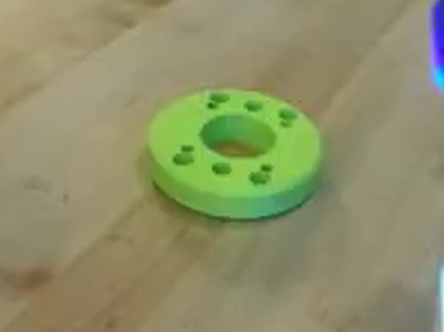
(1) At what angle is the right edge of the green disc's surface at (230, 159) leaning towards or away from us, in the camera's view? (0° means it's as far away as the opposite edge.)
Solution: 6° away
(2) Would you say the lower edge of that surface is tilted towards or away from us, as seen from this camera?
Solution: towards
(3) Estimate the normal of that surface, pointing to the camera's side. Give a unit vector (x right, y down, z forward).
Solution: (0.07, -0.76, -0.65)
